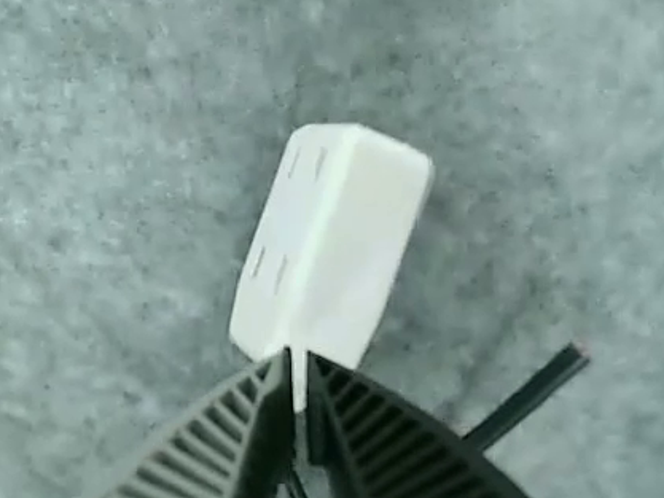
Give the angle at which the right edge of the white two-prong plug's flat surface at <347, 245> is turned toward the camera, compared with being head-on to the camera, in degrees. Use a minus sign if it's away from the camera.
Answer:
-20
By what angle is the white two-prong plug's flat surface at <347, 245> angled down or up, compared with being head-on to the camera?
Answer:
5° down
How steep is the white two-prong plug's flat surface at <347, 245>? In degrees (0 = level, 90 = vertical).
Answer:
10°
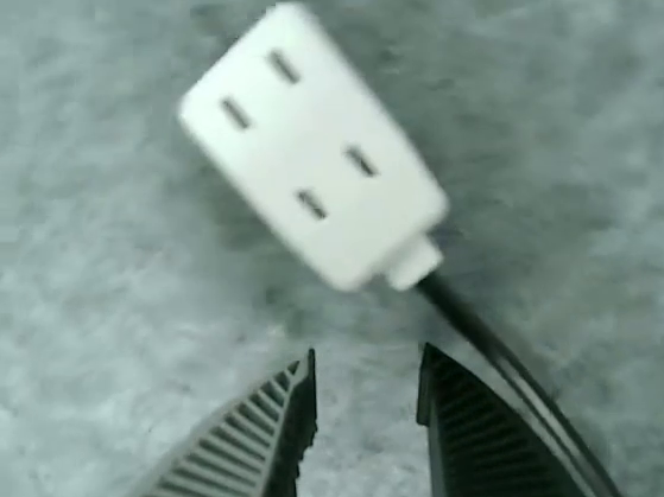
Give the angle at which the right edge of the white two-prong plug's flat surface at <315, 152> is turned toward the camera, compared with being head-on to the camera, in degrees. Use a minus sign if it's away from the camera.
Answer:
10
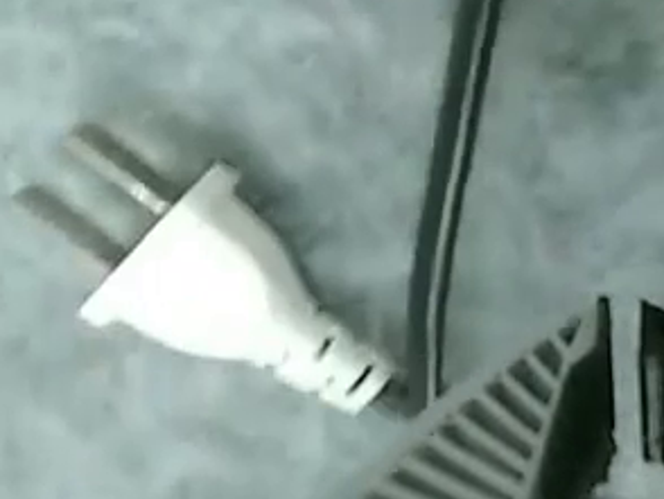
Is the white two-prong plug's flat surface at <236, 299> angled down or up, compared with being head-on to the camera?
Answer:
down
